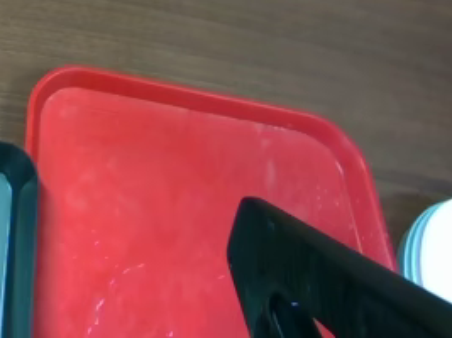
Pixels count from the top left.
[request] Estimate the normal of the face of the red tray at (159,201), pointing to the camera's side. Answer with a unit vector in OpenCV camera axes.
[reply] [0.55, -0.31, -0.78]
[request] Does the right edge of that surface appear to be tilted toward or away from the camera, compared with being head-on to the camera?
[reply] away
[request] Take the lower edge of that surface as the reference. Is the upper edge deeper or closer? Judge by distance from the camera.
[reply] deeper
